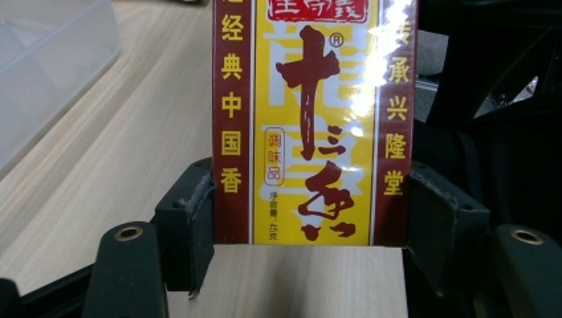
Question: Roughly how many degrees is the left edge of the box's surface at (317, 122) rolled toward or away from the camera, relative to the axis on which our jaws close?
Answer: 0 degrees

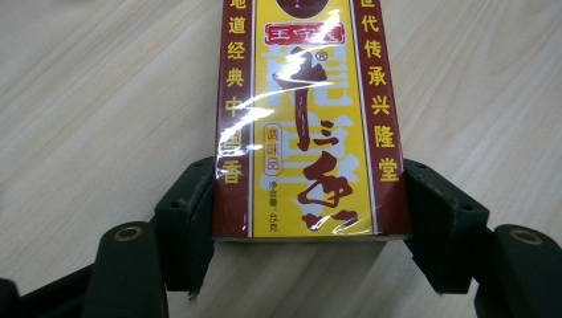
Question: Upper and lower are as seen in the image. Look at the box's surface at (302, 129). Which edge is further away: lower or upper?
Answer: The upper edge

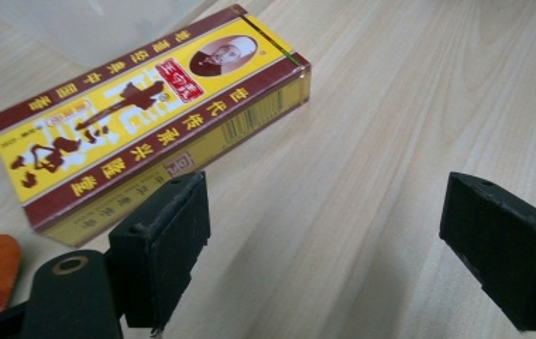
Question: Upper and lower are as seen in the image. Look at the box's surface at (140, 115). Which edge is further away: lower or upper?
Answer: The upper edge

